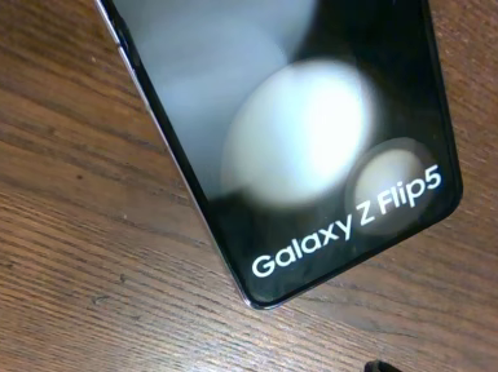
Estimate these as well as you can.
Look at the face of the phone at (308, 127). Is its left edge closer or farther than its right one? Closer.
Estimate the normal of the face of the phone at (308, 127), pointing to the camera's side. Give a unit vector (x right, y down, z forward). [0.32, 0.22, -0.92]
